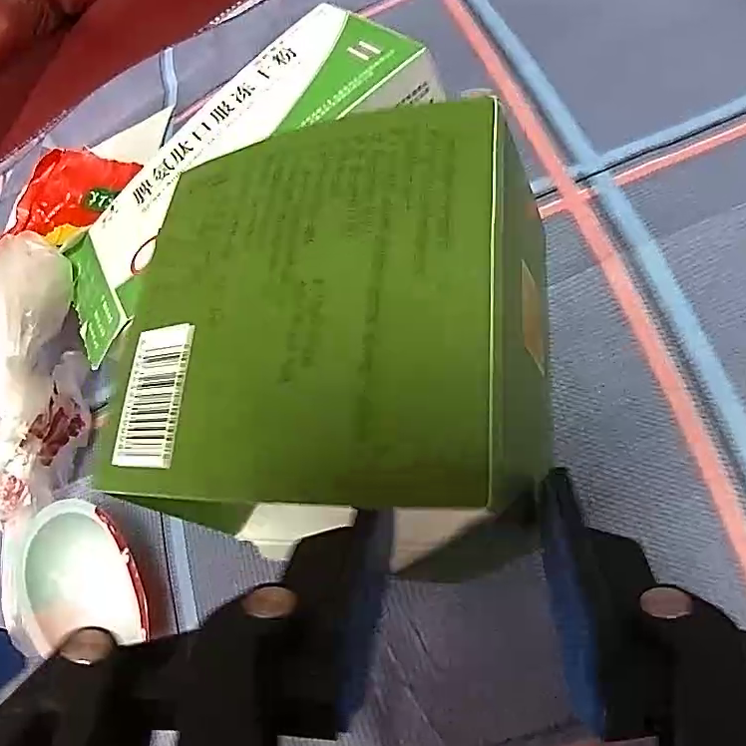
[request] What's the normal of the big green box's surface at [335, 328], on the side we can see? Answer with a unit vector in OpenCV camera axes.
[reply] x=-0.37, y=-0.33, z=-0.87
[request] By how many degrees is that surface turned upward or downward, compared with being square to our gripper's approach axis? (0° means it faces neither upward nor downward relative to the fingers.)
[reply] Upward by 38 degrees
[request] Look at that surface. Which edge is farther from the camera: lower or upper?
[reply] The upper edge
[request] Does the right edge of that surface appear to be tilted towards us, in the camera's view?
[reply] Yes
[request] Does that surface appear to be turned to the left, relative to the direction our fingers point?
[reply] Yes
